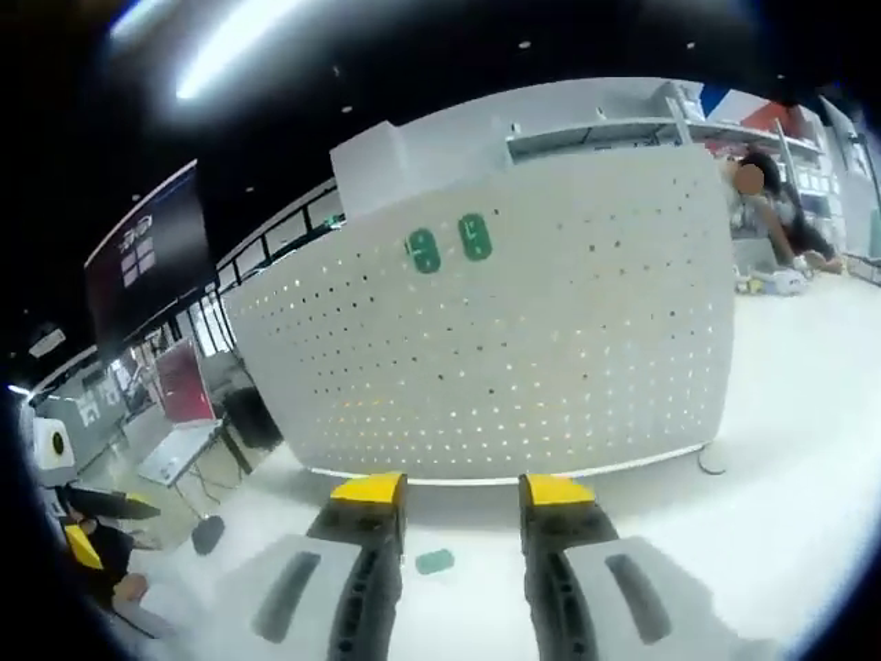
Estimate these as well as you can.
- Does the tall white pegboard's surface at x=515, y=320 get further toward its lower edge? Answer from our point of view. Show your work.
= Normal (right, down, forward): x=-0.29, y=0.34, z=-0.90
Result: yes
